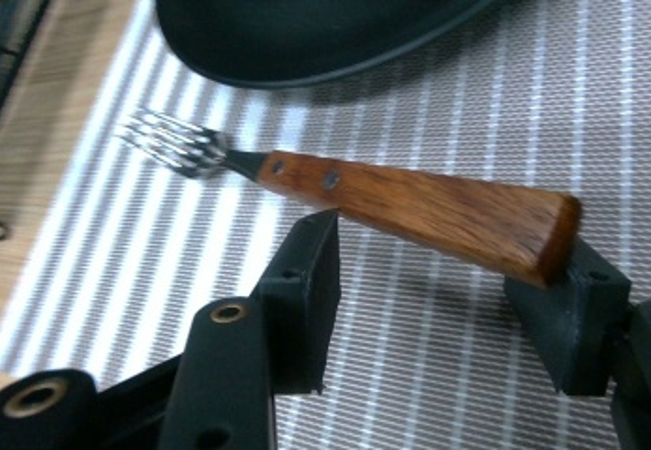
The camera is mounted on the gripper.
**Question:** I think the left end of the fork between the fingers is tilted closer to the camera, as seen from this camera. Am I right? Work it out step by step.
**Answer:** Ends: left (122, 128); right (571, 248)
Axis, right to left (right, down, forward): [-0.64, -0.24, 0.73]
Result: No.

